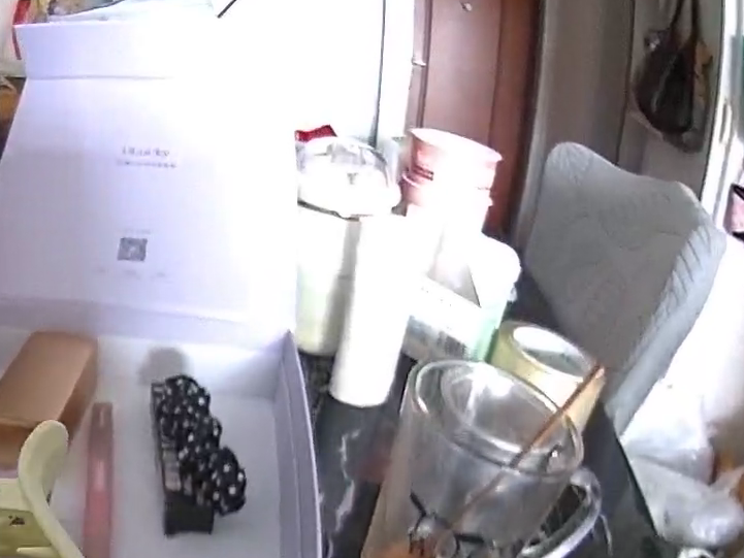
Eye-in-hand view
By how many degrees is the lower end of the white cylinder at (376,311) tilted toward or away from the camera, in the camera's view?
away by 22 degrees
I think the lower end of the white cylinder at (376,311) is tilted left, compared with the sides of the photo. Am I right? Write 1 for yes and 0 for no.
1
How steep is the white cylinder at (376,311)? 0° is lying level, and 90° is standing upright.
88 degrees
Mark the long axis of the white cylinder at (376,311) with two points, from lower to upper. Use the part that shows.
(355,406) and (393,215)
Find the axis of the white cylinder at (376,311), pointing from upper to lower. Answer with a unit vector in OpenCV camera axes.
(-0.19, 0.92, 0.33)
